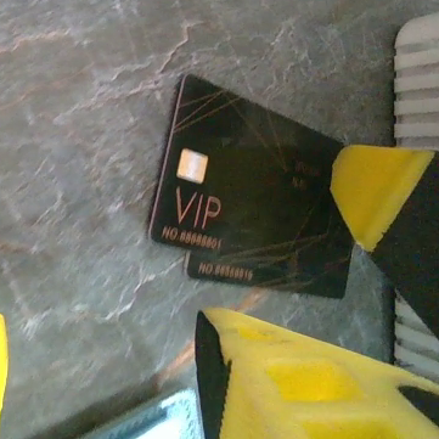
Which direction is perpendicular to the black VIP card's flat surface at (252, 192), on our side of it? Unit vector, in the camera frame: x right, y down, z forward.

x=0.70, y=0.14, z=-0.70

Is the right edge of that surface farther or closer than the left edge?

farther

